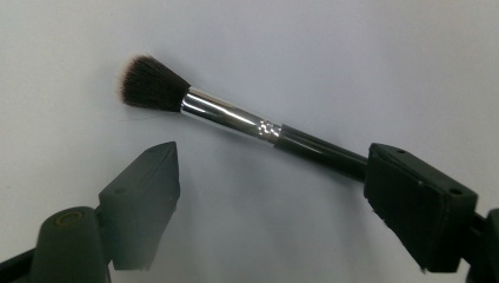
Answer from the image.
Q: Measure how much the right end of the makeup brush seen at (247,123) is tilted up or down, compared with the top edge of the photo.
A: 22 degrees down
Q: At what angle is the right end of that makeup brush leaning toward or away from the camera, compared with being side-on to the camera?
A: 0 degrees
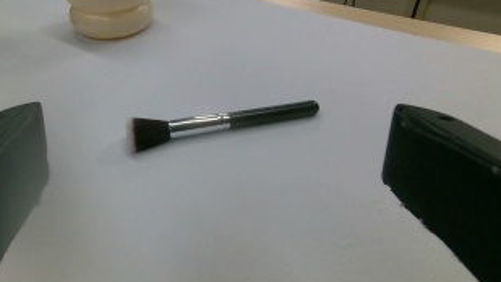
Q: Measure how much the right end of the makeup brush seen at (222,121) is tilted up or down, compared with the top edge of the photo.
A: 9 degrees up
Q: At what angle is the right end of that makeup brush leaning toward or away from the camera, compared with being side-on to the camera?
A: 15 degrees away from the camera
